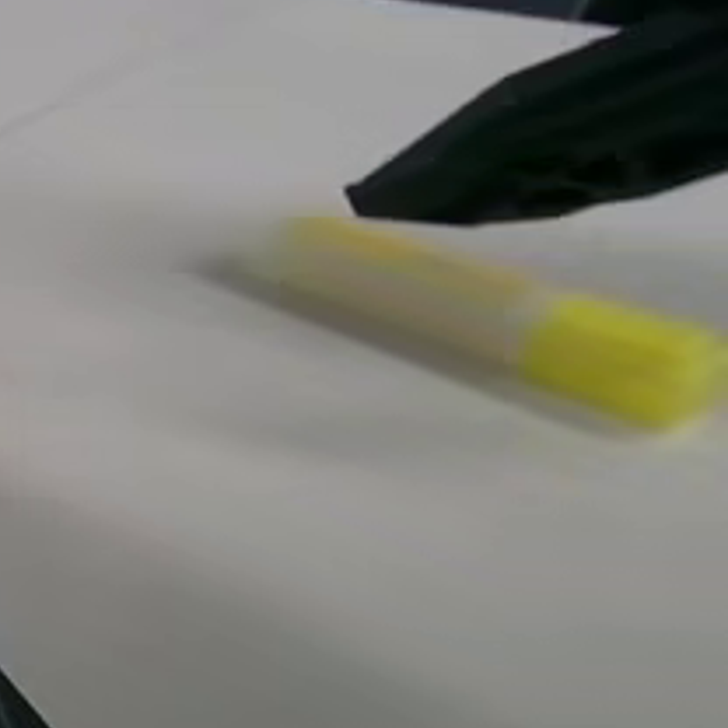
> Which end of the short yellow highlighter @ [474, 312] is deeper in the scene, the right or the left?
the left end
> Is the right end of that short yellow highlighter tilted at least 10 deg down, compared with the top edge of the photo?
yep
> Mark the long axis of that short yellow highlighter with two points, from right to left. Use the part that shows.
[717, 395] and [262, 239]
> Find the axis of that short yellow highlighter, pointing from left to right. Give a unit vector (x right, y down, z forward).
[0.79, 0.37, -0.49]
